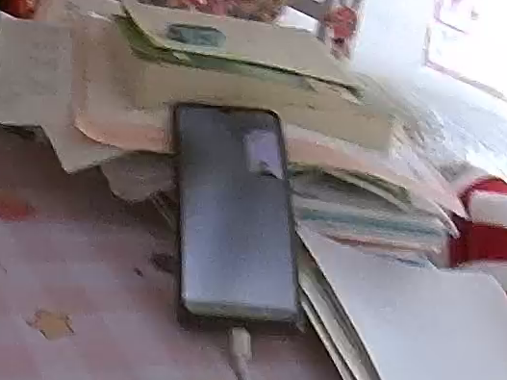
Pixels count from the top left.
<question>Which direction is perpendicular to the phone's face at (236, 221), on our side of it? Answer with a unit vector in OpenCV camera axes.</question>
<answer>(0.17, -0.56, -0.81)</answer>
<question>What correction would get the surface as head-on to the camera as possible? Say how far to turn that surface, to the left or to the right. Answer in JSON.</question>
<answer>{"turn": "left", "degrees": 10}</answer>
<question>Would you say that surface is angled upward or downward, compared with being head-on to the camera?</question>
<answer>Up.</answer>
